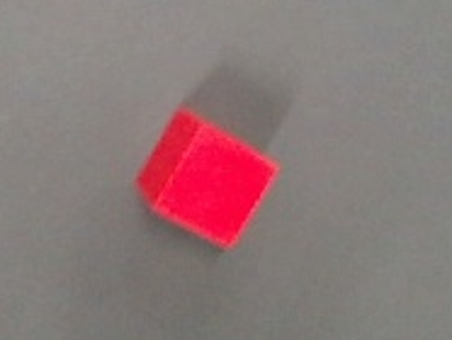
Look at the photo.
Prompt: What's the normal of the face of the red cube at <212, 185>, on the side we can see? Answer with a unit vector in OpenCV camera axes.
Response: x=0.21, y=0.18, z=-0.96

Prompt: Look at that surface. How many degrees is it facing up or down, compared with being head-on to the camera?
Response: 12 degrees down

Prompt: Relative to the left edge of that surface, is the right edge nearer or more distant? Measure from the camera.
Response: More distant

